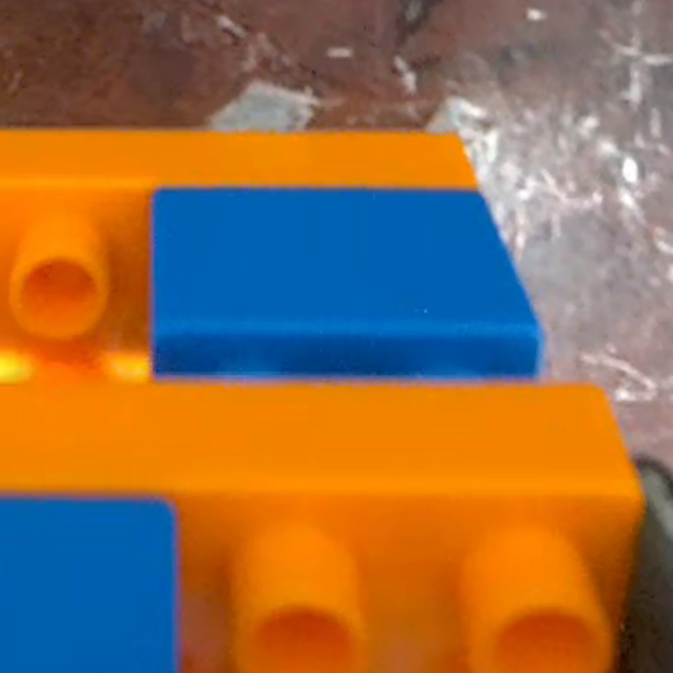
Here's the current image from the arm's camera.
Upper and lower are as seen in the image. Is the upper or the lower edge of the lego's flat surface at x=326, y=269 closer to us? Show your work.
Normal (right, down, forward): x=0.06, y=-0.70, z=-0.71
Result: The lower edge

